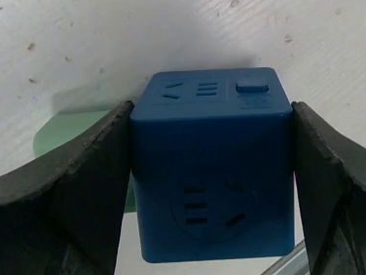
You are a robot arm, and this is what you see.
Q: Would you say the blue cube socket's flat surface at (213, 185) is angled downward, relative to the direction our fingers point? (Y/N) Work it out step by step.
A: Normal (right, down, forward): x=-0.09, y=0.41, z=-0.91
Fingers: x=0.07, y=-0.88, z=0.47
Result: N
